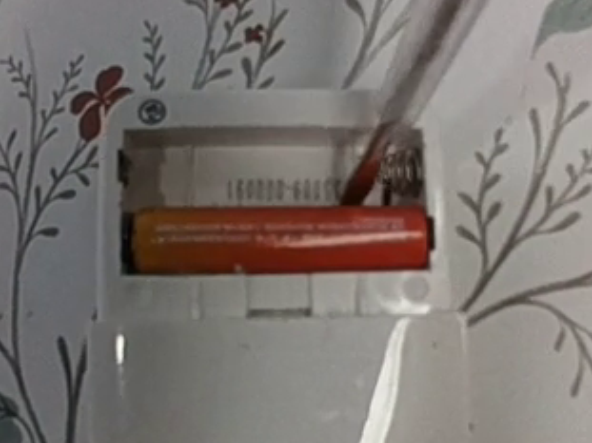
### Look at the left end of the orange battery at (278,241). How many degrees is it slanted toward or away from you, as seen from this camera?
toward me by 4 degrees

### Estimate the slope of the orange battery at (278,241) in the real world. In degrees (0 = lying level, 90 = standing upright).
14 degrees

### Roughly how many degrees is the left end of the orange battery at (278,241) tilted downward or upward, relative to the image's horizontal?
0 degrees

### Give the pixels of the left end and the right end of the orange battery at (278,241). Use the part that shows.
(126,241) and (431,240)

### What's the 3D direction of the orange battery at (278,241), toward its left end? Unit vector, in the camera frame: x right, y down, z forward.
[-1.00, 0.00, -0.09]

